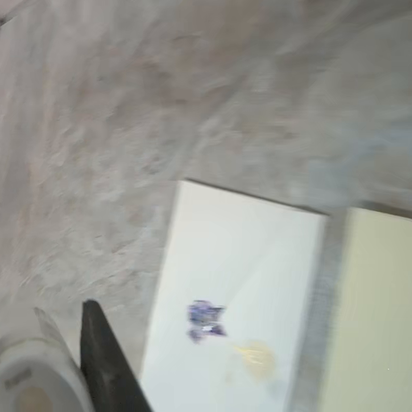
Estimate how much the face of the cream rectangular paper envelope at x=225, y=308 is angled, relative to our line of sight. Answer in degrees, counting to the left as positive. 30
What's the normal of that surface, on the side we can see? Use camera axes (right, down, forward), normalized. (-0.52, -0.09, -0.85)
